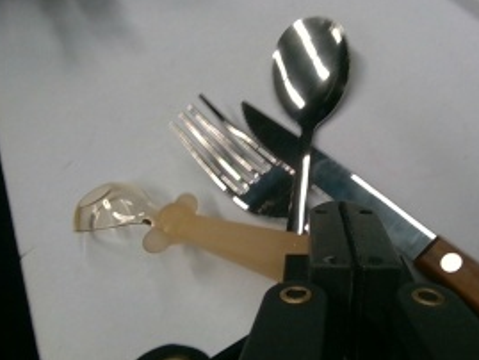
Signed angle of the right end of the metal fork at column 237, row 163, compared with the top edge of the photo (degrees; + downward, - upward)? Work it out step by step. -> Ends: right column 292, row 208; left column 177, row 115
Result: 39
